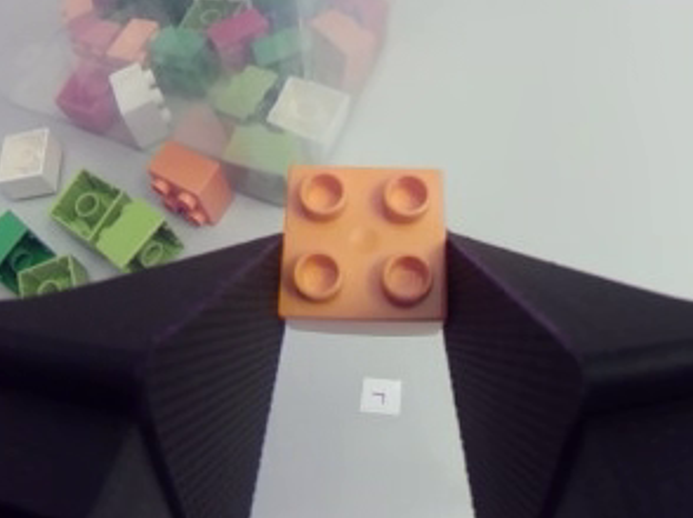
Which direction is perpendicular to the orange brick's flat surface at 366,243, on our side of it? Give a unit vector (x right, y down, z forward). x=-0.09, y=-0.10, z=-0.99
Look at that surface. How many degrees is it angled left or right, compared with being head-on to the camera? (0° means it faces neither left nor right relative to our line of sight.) 3° left.
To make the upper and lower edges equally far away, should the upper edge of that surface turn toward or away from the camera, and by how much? Turn it 7° toward the camera.
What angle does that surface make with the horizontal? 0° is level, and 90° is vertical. 17°.
